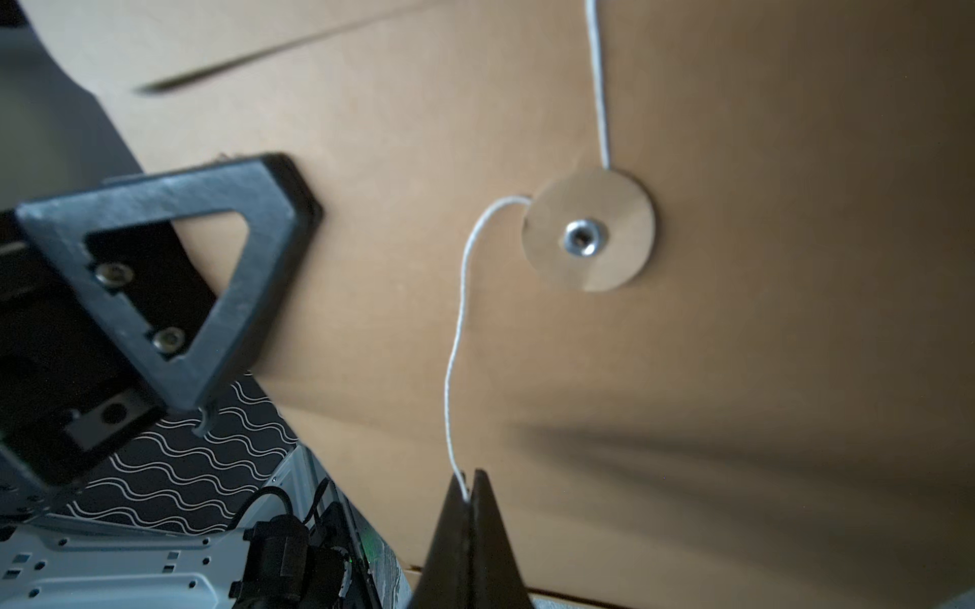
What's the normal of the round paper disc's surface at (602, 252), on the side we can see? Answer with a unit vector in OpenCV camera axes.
[-0.15, 0.46, -0.87]
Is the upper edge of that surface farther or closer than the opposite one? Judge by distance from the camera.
Closer
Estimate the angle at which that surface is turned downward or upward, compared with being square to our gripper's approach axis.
Downward by 1°
